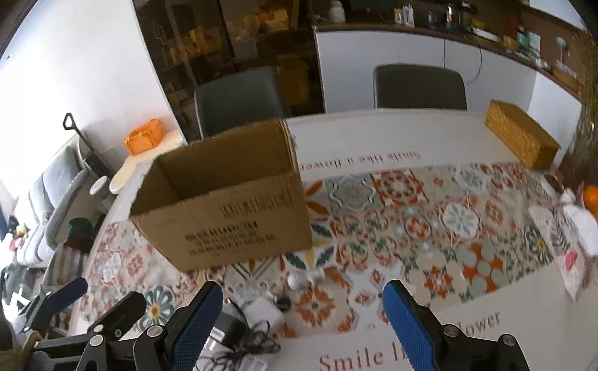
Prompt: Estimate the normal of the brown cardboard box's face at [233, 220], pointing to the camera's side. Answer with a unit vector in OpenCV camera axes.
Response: (0.13, 0.65, -0.74)

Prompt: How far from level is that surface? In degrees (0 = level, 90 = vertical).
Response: 90°

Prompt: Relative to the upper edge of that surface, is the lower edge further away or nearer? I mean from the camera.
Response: Further away

